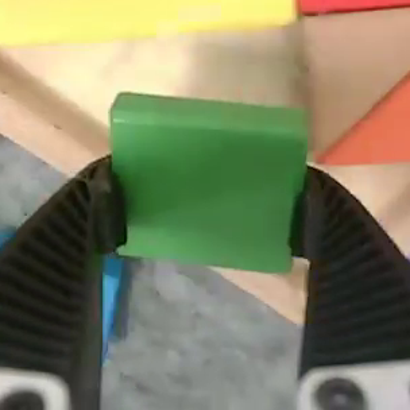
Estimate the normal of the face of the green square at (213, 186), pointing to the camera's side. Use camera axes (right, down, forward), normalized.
[-0.11, 0.61, -0.79]
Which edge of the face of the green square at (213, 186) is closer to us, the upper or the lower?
The upper edge
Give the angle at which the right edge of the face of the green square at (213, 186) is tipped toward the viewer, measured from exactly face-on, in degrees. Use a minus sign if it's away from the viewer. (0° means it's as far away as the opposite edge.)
7
